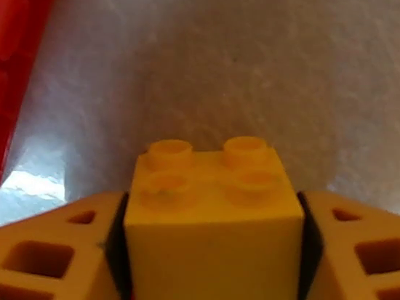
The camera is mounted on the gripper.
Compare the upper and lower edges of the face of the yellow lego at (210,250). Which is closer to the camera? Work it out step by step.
Normal (right, down, forward): [0.10, 0.36, -0.93]
Result: the upper edge
